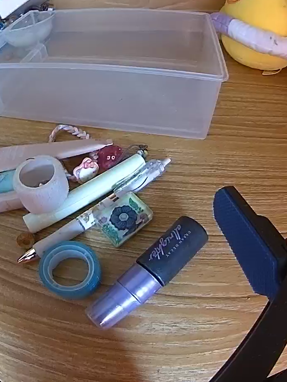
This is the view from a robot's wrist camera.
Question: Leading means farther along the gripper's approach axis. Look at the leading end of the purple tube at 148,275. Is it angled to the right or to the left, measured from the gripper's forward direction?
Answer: Right.

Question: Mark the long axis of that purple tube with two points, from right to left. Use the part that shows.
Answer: 198,223 and 93,322

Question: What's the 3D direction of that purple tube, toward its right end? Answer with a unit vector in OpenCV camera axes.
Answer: [0.69, -0.65, 0.31]

